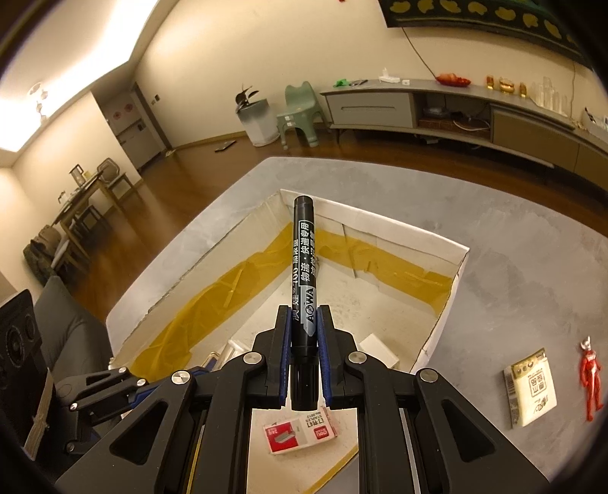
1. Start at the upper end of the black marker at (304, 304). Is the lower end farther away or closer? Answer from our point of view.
closer
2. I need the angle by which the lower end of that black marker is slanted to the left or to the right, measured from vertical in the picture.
0°
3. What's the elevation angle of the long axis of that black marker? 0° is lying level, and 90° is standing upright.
10°
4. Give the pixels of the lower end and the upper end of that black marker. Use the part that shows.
(303, 410) and (304, 195)
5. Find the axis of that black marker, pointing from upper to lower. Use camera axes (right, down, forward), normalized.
x=0.00, y=0.83, z=-0.55
